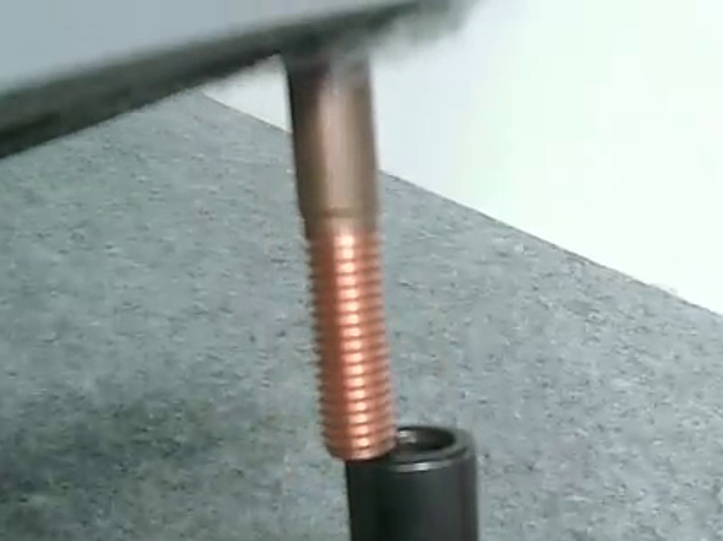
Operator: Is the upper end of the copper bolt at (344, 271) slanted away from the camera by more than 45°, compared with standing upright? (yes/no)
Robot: No.
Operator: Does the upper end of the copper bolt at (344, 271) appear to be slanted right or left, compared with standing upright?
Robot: Left.
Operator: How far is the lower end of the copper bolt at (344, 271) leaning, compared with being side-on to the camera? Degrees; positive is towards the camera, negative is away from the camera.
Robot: -5
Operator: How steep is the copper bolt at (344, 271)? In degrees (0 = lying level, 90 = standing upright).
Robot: 66°.
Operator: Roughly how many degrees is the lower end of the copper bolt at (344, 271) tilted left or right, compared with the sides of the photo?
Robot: 5° right.
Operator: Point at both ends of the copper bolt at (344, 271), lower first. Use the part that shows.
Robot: (359, 459) and (327, 62)
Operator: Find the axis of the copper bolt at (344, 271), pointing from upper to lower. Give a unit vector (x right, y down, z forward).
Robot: [0.06, 1.00, 0.08]
